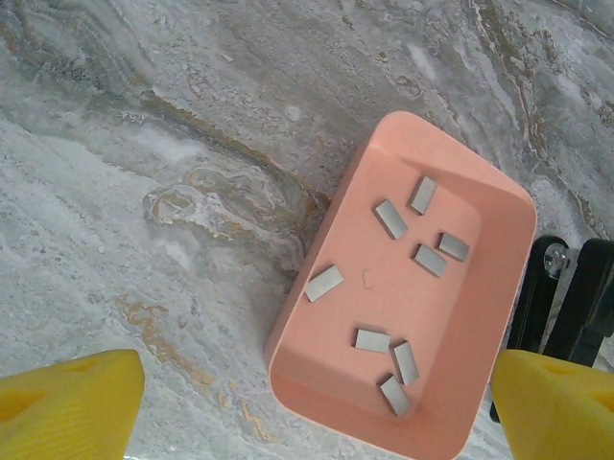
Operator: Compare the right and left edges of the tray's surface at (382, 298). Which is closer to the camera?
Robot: the left edge
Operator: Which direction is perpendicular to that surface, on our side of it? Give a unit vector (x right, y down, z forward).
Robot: (0.30, -0.08, -0.95)
